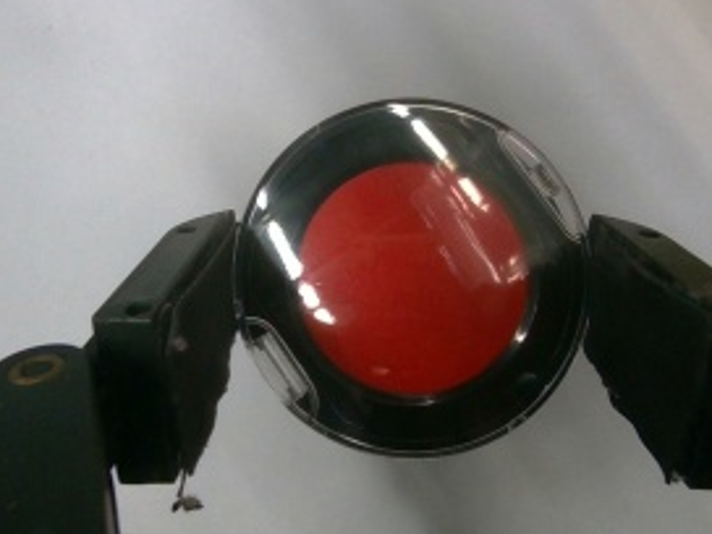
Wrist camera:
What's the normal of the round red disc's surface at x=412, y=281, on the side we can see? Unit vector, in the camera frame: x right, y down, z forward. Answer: x=-0.01, y=-0.04, z=-1.00
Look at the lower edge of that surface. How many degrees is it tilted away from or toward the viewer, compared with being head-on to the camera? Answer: 1° toward the viewer
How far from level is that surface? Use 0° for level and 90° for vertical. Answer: 3°
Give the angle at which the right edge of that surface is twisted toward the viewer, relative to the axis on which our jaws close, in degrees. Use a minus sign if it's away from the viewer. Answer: 1
